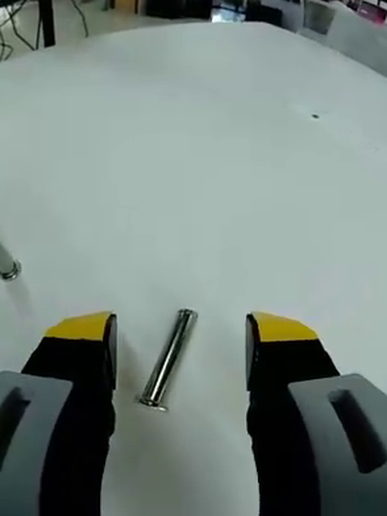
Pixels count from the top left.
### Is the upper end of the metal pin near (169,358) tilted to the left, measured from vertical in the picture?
no

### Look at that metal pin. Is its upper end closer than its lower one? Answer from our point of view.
no

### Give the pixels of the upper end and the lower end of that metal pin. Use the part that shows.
(190,310) and (146,405)

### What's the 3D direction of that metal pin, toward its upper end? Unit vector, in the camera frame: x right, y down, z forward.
[0.34, -0.80, 0.49]

